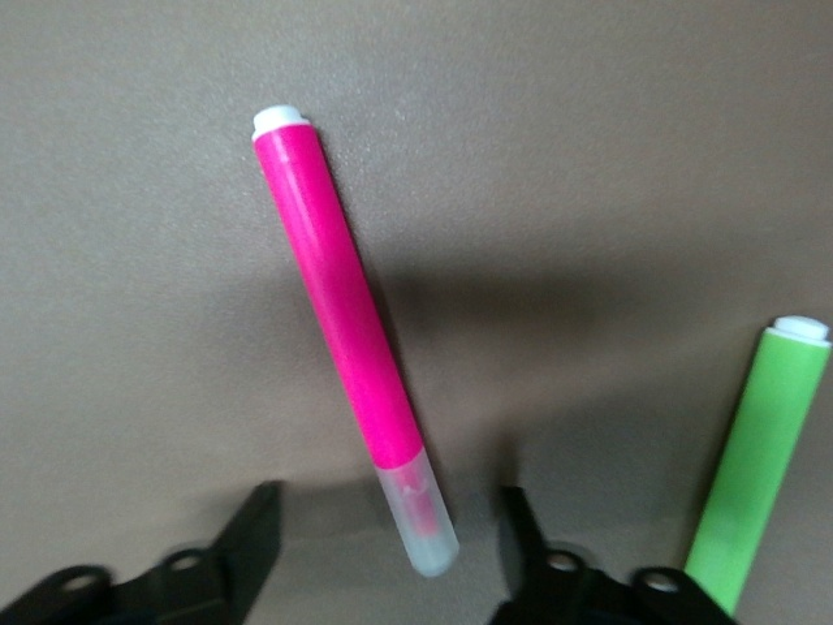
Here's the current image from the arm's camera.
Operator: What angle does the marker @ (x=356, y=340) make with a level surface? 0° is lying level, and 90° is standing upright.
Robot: 1°
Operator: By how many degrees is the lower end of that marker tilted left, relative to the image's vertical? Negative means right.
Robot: -20
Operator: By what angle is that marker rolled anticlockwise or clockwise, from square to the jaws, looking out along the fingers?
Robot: 17° anticlockwise
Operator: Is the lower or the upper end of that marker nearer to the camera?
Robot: Upper
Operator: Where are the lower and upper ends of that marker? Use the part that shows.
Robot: (x=442, y=572) and (x=271, y=107)
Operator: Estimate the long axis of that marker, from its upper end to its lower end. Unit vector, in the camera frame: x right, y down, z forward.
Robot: x=0.31, y=0.93, z=0.21
